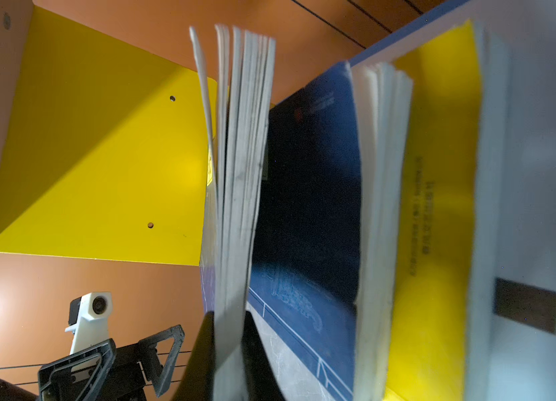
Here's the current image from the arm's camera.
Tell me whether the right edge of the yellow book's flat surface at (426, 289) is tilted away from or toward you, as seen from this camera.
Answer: toward me
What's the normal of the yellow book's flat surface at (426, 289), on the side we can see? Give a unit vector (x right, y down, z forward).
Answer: (-0.79, -0.08, -0.61)
